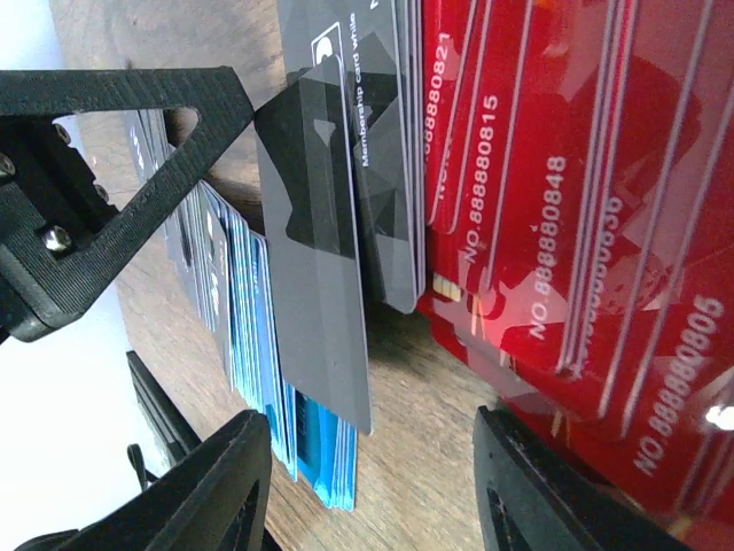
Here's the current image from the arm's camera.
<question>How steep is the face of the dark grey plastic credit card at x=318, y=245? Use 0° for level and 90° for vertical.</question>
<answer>6°</answer>
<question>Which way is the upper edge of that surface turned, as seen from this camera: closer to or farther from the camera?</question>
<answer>closer</answer>
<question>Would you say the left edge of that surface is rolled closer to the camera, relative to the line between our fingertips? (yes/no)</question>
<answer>no</answer>
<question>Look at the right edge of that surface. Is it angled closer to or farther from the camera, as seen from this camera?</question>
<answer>closer</answer>
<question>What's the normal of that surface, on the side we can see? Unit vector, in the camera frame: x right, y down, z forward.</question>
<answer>x=-0.83, y=0.14, z=-0.54</answer>
